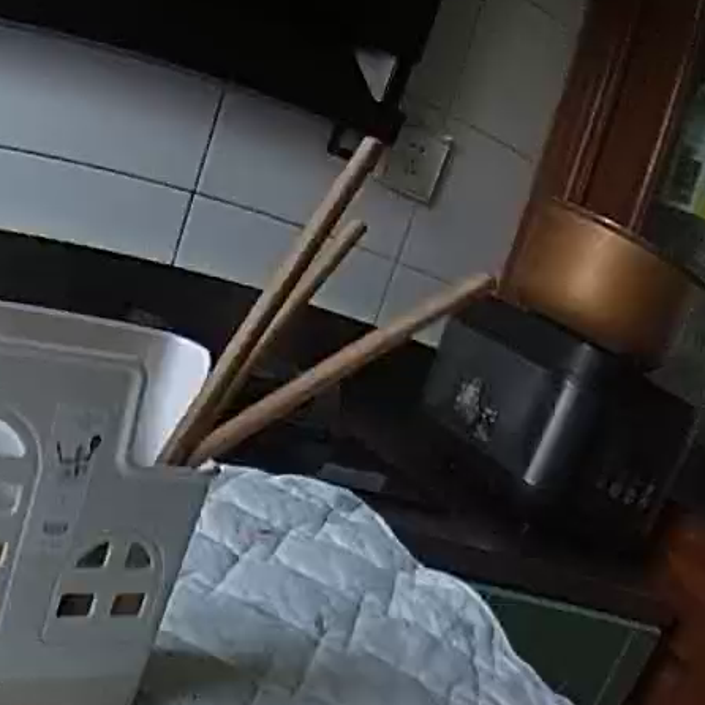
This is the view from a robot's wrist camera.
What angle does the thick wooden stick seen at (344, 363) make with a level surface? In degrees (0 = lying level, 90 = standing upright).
54 deg
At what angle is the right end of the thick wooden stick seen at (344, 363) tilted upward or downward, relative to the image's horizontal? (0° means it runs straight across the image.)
up by 31 deg
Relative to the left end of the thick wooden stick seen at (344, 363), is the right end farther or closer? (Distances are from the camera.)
closer
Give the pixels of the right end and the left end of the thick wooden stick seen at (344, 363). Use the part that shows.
(492, 276) and (197, 456)
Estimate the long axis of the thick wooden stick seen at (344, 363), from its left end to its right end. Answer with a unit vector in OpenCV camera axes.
[0.83, -0.54, -0.14]
